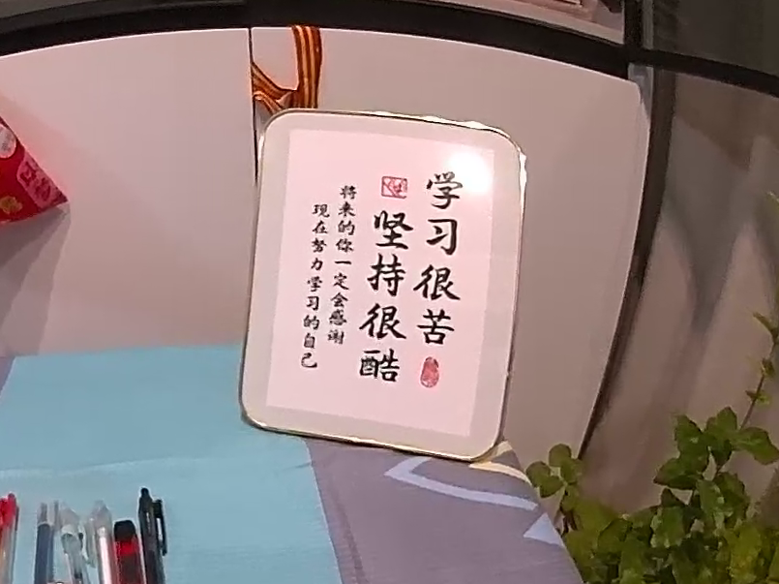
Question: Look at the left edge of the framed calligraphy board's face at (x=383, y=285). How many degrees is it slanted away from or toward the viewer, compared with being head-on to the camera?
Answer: Away from the viewer by 1 degree

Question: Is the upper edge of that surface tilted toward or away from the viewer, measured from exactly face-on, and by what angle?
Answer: Away from the viewer by 6 degrees

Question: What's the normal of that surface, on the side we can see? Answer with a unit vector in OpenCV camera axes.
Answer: (-0.01, -0.09, -1.00)

